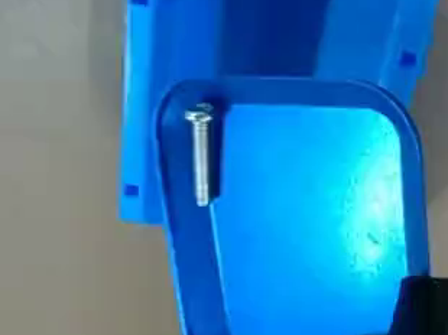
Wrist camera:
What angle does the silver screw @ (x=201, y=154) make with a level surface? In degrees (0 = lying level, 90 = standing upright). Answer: 8 deg.
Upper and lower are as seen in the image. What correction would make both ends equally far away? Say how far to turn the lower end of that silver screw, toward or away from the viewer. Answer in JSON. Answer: {"turn": "toward", "degrees": 22}
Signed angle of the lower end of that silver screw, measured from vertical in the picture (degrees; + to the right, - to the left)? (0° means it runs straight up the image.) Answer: 2
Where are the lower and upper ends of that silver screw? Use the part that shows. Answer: (x=203, y=206) and (x=199, y=103)
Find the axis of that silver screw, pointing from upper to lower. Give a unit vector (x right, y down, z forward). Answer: x=0.04, y=0.92, z=0.40
